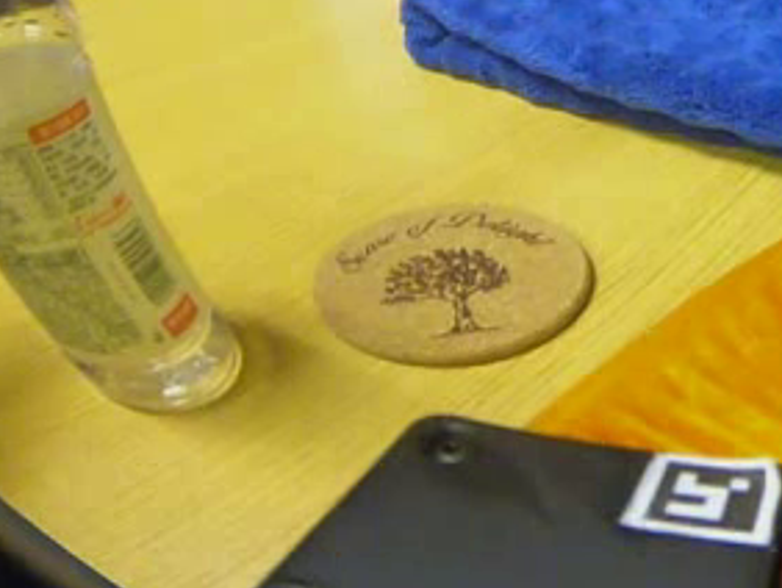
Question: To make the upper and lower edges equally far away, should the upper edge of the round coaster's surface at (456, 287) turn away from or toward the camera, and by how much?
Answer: turn it 51° toward the camera

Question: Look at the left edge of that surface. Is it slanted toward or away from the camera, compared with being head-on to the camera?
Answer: away

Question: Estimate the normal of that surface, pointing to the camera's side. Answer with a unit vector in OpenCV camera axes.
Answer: x=-0.28, y=-0.75, z=-0.60

